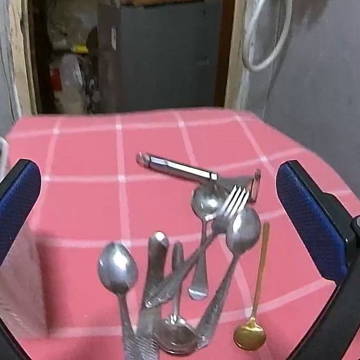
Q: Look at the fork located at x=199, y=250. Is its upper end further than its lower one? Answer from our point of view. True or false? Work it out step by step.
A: Ends: upper x=245, y=188; lower x=148, y=308
Axis, lower to upper (right, down, forward): (0.54, -0.51, 0.67)
Result: true
